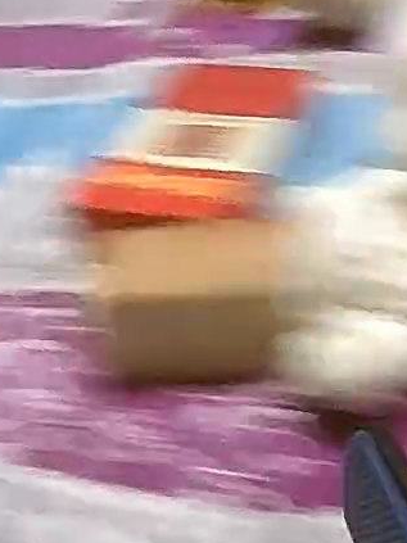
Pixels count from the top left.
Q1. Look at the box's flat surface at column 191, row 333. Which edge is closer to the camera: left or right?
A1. right

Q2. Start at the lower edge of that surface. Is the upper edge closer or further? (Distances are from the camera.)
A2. closer

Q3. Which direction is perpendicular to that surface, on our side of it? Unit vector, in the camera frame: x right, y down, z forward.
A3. x=-0.12, y=0.50, z=-0.86

